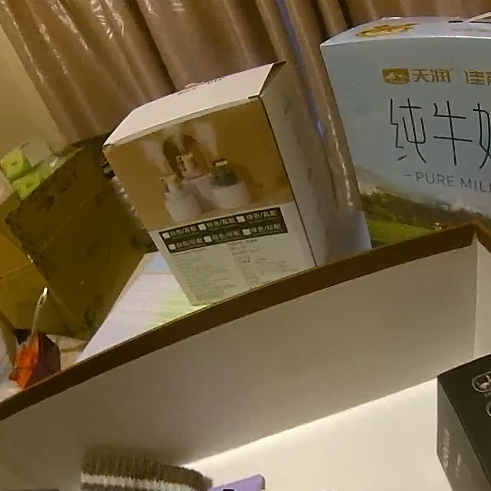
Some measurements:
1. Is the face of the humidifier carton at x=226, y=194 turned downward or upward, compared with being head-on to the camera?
Down.
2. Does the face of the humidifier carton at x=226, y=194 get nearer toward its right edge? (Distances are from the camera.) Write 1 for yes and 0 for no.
1
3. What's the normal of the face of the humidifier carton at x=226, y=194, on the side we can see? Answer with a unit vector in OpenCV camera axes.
(-0.21, 0.59, -0.78)
